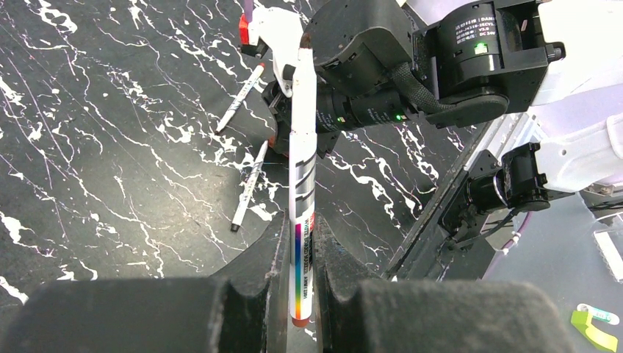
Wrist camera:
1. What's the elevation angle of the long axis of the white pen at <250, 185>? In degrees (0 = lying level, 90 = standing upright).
2 deg
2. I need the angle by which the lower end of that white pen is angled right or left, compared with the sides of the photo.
20 deg left
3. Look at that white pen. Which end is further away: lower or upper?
upper
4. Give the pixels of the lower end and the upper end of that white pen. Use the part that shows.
<233, 231> and <266, 140>
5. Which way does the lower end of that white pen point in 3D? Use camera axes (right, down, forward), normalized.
x=-0.24, y=0.87, z=-0.44
